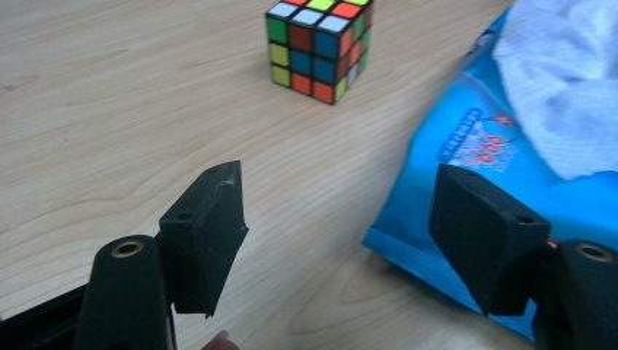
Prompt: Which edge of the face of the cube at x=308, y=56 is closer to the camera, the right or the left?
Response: right

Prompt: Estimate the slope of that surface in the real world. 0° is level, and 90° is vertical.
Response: 88 deg

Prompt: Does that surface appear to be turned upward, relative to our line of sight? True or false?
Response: false

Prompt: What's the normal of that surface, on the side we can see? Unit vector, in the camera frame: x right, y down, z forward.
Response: x=-0.47, y=0.71, z=-0.53

